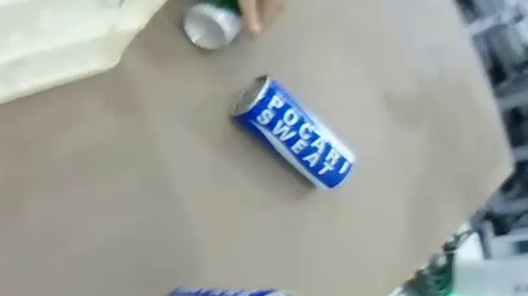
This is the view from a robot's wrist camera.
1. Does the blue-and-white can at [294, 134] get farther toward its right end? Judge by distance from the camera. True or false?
true
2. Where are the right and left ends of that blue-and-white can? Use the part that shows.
[344, 179] and [243, 91]
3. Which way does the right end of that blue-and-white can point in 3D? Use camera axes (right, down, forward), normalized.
[0.72, 0.58, 0.39]
